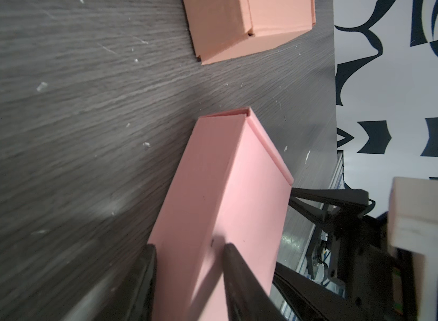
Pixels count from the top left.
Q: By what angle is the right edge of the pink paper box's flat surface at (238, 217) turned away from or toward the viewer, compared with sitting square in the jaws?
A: 44° away from the viewer
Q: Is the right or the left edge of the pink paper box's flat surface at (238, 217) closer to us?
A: the left edge
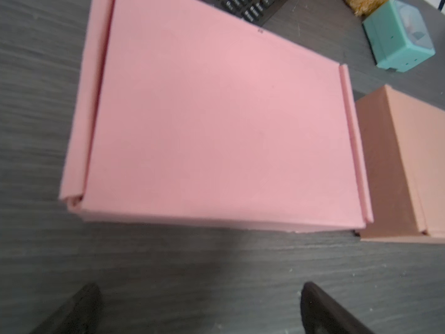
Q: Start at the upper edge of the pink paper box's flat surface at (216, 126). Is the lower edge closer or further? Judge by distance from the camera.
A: closer
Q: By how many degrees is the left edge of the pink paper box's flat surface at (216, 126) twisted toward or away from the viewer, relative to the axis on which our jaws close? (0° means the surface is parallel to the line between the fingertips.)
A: 20° toward the viewer
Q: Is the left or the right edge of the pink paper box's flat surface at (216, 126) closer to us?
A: the left edge
